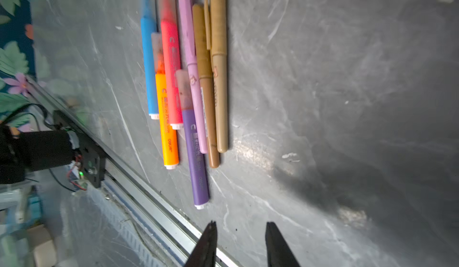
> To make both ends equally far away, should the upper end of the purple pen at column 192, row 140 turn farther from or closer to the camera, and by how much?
turn it farther from the camera by 5°
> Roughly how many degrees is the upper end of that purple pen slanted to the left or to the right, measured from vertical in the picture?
left by 9°
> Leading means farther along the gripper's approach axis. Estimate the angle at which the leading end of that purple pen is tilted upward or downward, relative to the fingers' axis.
up by 69°
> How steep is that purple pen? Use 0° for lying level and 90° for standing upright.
2°
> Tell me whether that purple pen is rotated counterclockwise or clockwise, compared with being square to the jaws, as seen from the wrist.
CCW
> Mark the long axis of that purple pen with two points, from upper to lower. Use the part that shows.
column 181, row 69 and column 203, row 208
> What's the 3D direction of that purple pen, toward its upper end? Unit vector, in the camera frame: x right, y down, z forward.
x=-0.14, y=-0.99, z=-0.07
